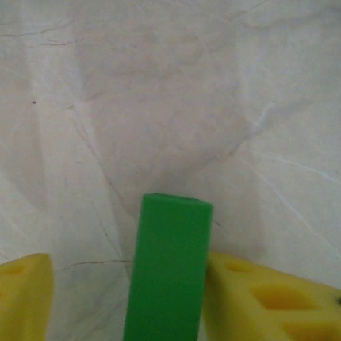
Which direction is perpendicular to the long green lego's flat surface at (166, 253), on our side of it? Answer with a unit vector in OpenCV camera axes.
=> (0.06, -0.12, -0.99)
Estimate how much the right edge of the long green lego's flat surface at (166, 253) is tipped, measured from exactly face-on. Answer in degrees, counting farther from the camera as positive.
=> 3
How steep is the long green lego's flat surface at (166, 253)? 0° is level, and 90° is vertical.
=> 6°
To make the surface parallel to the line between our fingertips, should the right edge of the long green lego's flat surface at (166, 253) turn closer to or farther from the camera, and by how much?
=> turn it farther from the camera by 5°
